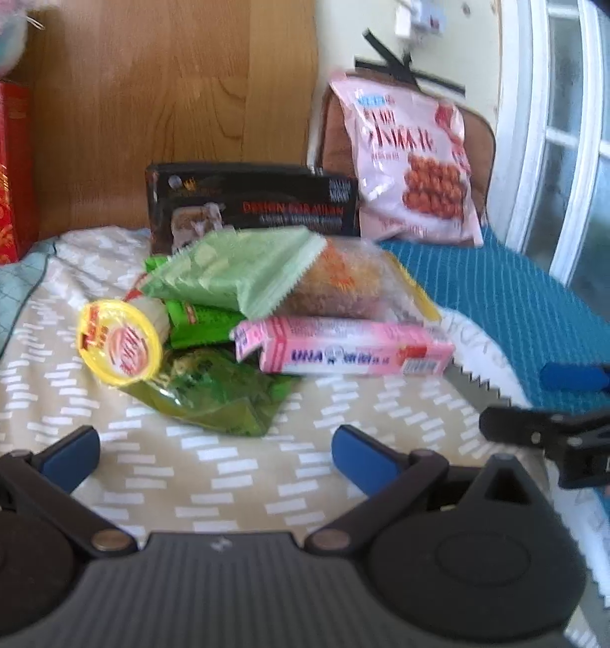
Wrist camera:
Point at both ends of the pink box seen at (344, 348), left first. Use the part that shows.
(232, 342) and (454, 353)
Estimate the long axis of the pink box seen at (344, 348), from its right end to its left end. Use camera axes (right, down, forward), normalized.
[-0.95, -0.06, -0.29]
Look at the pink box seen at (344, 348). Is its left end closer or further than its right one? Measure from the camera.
closer
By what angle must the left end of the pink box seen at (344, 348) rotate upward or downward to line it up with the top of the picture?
turn it 3° down
